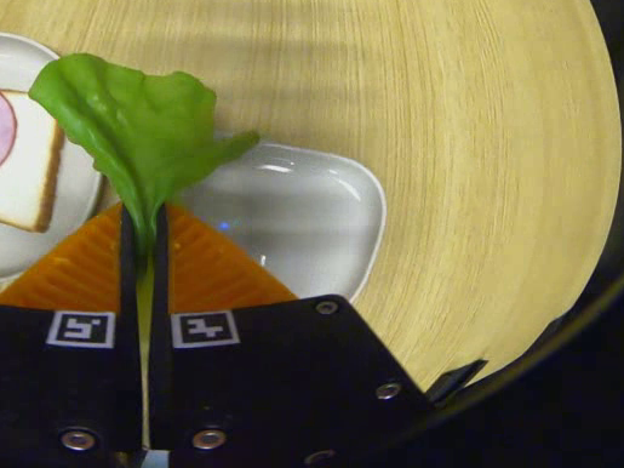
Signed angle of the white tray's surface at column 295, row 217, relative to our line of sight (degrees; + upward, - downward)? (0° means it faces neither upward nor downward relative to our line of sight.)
-2
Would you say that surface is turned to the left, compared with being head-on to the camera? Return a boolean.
False
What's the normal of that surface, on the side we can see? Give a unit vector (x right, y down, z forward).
(0.27, 0.07, -0.96)
